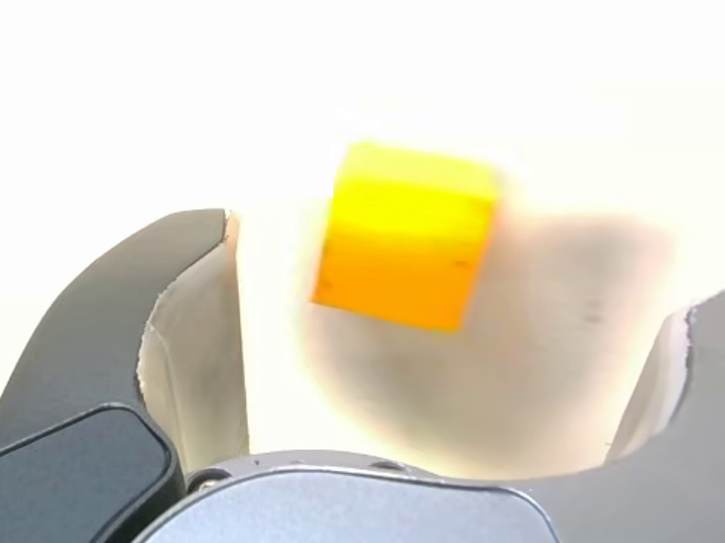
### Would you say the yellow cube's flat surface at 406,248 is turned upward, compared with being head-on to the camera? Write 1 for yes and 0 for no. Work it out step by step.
Normal (right, down, forward): [-0.08, 0.37, -0.93]
Result: 0

